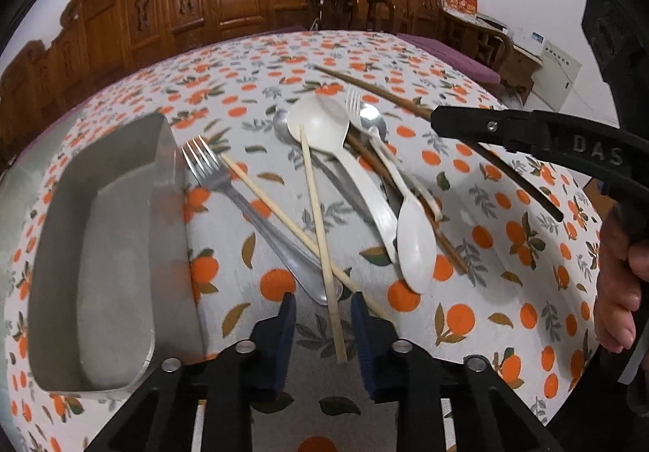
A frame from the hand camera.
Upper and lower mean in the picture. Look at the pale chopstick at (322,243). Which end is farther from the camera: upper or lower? Upper
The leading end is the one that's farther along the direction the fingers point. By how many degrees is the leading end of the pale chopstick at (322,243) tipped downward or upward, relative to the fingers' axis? 46° up
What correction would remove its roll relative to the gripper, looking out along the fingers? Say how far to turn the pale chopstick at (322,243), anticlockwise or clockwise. Turn it 13° clockwise
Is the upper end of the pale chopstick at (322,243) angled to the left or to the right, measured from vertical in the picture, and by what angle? 10° left
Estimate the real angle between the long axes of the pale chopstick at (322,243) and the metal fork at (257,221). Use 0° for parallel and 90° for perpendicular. 35°
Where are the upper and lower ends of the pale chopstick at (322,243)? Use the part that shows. (301,124) and (343,362)
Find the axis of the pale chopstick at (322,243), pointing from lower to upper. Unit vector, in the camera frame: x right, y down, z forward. [-0.16, -0.84, 0.52]
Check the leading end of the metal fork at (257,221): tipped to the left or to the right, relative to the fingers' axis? Left
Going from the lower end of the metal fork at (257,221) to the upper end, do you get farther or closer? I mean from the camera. Farther
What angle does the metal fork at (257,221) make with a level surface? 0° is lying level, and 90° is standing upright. 0°
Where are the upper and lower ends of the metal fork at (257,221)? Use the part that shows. (186,142) and (333,297)
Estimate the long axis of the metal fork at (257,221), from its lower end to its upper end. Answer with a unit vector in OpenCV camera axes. [-0.70, -0.61, 0.37]
